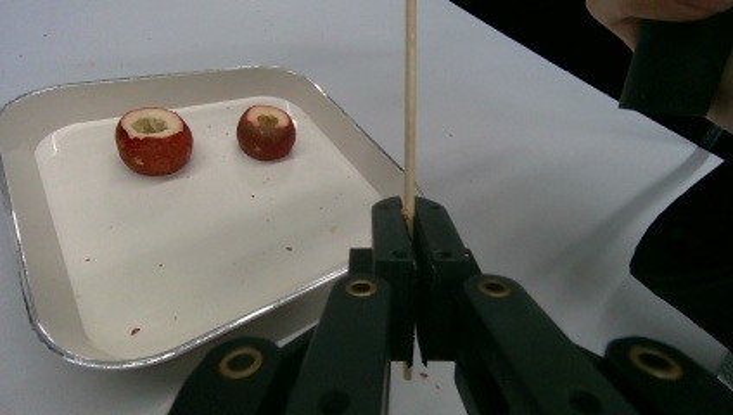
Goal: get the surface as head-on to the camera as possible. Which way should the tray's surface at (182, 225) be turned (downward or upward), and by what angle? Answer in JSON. {"turn": "down", "degrees": 40}
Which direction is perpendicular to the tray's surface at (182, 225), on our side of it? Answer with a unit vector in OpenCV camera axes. [0.23, -0.68, -0.70]
